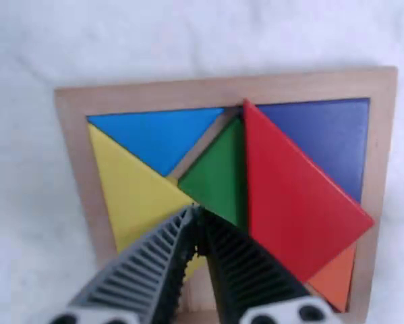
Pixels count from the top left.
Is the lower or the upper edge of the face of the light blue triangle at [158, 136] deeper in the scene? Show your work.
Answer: Normal (right, down, forward): [-0.03, 0.35, -0.94]
Result: Lower
